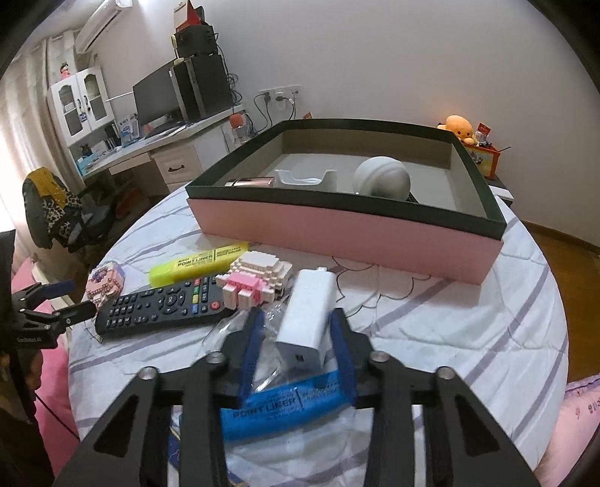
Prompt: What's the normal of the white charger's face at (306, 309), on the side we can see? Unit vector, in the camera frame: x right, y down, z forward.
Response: x=-0.10, y=-0.75, z=-0.65

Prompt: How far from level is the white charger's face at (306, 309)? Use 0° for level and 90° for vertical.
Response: 2°

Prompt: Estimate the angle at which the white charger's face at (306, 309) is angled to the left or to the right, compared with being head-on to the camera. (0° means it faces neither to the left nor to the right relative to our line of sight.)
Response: left by 5°

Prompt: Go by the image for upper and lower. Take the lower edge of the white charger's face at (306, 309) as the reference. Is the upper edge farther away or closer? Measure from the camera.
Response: farther away

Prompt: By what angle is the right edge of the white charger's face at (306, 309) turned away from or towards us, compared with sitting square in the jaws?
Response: towards by 7°

